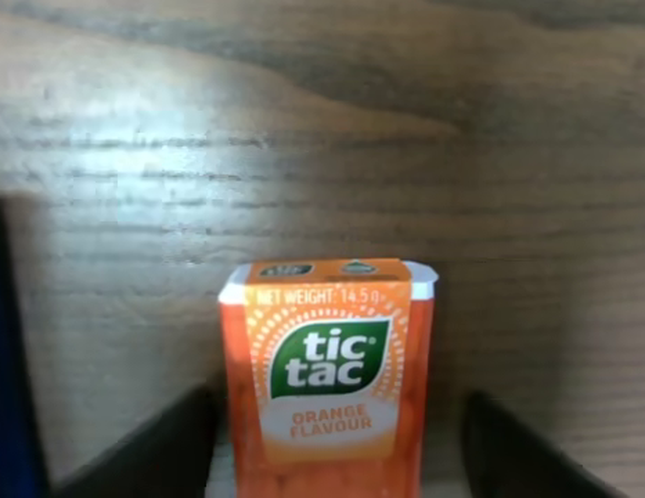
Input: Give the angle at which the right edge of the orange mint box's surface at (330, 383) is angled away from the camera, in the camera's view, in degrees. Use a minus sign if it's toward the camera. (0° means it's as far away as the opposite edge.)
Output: 5
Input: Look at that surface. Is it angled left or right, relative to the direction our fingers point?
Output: right
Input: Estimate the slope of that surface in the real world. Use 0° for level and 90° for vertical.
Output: 2°
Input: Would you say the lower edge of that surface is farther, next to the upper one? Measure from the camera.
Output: yes
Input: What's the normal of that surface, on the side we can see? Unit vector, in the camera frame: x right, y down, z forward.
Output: x=0.06, y=0.18, z=-0.98
